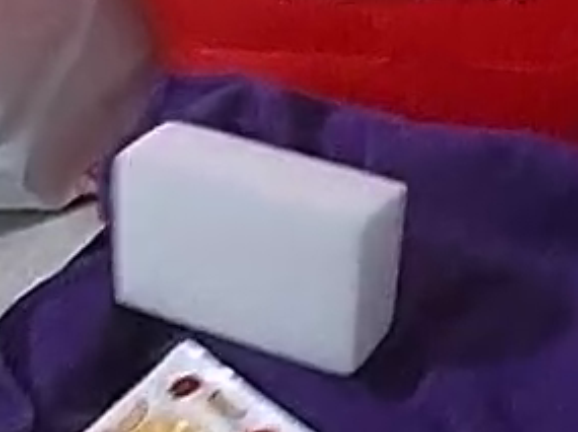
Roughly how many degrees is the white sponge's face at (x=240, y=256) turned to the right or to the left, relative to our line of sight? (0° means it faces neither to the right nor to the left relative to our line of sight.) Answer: 32 degrees to the left
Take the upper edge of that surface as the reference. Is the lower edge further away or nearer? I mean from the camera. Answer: further away
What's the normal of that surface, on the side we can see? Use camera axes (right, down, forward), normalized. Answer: (-0.47, 0.30, -0.83)
